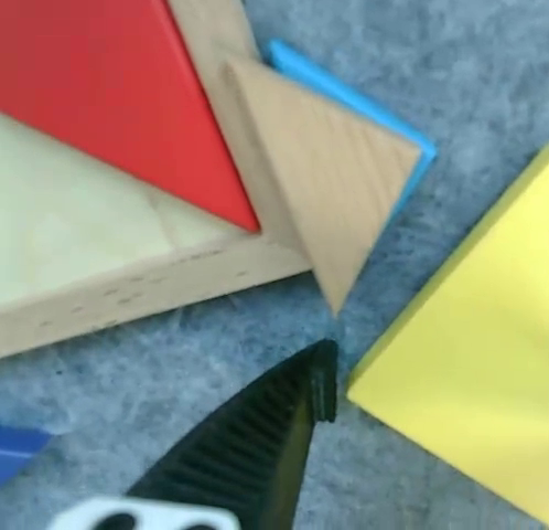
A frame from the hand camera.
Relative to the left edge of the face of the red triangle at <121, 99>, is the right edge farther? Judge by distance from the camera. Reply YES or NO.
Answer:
NO
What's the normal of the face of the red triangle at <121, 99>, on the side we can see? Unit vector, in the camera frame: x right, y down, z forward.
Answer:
(-0.19, 0.37, -0.91)
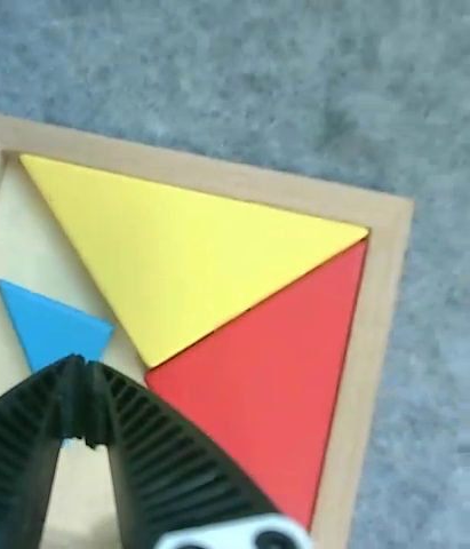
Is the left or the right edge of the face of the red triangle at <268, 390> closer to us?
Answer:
left
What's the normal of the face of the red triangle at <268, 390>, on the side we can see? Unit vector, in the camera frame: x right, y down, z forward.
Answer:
(0.22, -0.09, -0.97)
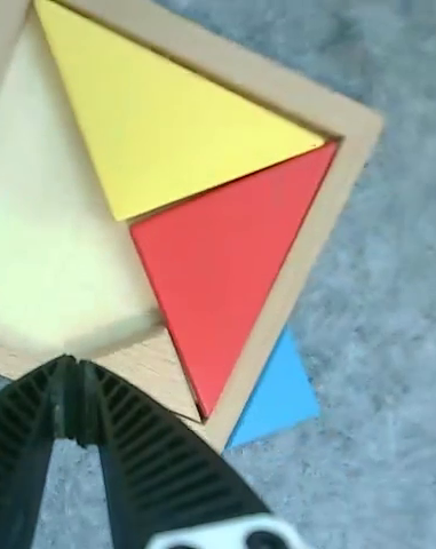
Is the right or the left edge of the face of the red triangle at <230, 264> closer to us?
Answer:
left
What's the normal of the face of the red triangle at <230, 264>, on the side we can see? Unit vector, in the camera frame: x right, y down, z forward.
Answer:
(0.26, 0.19, -0.95)
